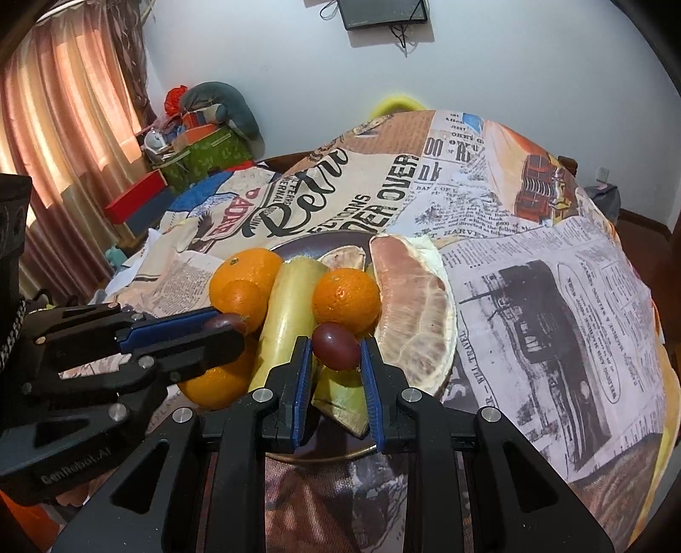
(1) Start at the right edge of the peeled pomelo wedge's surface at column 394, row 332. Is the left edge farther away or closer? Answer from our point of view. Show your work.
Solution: Normal (right, down, forward): x=0.12, y=-0.56, z=-0.82
Result: Closer.
